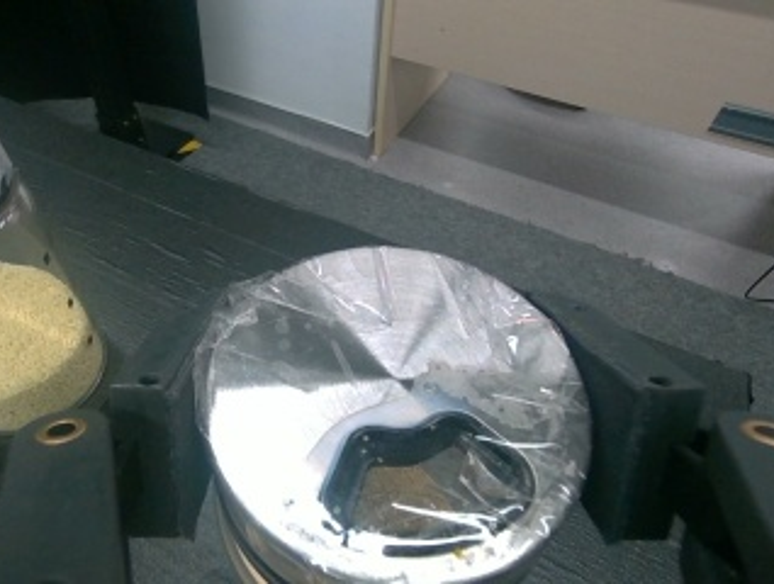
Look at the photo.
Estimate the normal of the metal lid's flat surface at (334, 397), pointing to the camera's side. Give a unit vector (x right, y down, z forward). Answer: (0.14, -0.60, -0.79)
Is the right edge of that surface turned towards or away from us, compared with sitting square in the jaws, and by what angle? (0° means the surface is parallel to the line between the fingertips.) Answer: 3° away
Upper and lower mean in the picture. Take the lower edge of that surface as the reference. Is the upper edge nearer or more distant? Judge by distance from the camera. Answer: More distant
